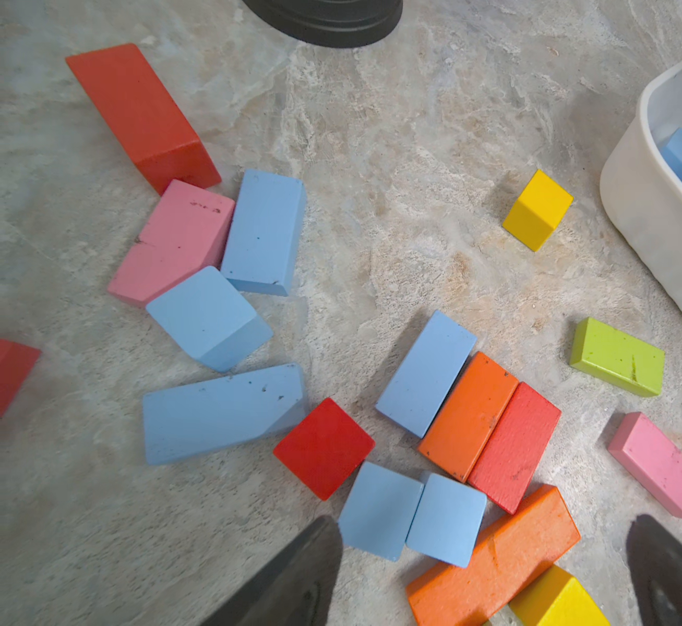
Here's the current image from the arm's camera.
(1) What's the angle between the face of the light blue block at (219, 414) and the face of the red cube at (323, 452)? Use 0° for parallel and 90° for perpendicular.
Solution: 1°.
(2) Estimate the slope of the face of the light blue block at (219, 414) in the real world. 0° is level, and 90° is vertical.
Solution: 1°.
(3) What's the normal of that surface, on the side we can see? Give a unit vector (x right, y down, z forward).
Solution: (-0.06, -0.33, -0.94)
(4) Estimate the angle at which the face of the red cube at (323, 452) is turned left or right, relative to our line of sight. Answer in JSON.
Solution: {"direction": "left", "degrees": 7}
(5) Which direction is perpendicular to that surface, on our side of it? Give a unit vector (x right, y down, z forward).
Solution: (-0.08, -0.32, -0.94)
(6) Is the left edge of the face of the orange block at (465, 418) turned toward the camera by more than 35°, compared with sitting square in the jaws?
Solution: No.
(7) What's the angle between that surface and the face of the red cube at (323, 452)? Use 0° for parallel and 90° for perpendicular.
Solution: 0°.
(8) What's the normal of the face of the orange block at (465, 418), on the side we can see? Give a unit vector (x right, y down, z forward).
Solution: (-0.08, -0.32, -0.94)
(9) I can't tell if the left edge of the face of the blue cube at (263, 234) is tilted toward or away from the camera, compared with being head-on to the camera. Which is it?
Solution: Away.
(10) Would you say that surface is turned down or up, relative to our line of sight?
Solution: Up.
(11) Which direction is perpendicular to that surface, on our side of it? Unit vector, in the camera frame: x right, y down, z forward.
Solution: (-0.08, -0.30, -0.95)
